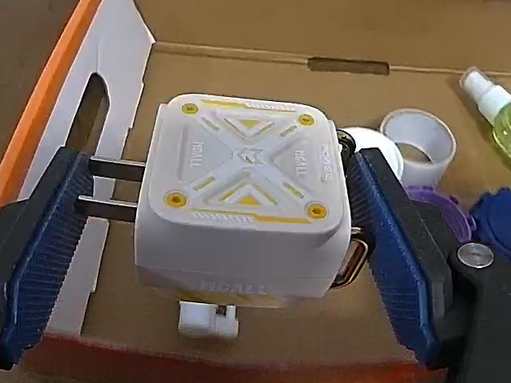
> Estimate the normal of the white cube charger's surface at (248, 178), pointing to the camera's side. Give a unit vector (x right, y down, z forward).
x=0.14, y=-0.57, z=-0.81
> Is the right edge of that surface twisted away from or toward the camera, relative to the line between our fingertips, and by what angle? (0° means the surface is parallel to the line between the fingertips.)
4° away.
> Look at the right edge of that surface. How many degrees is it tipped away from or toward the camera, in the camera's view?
9° away.
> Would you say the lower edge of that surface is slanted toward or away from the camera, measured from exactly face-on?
Toward.
